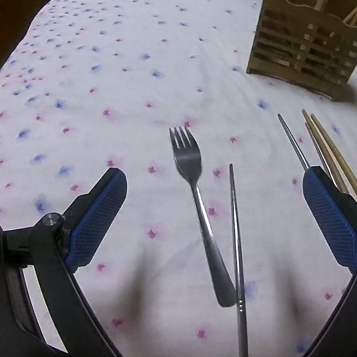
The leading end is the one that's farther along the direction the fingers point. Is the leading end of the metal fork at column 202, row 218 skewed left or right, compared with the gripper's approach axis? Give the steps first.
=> Ends: upper column 180, row 126; lower column 229, row 306
Axis, lower to upper (right, down, forward): (-0.18, -0.88, 0.43)
Fingers: (0.11, -0.55, 0.83)
Result: left
